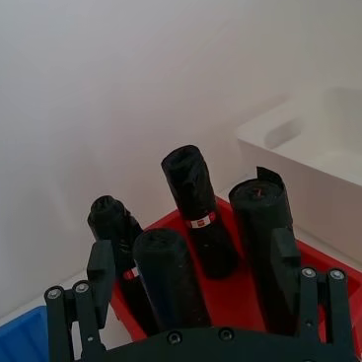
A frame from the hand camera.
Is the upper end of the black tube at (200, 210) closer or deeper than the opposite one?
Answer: closer
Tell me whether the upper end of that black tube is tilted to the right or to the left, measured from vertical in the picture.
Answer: to the left
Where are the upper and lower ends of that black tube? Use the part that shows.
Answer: (177, 148) and (225, 277)
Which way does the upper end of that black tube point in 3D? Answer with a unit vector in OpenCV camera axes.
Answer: x=-0.32, y=-0.82, z=-0.47
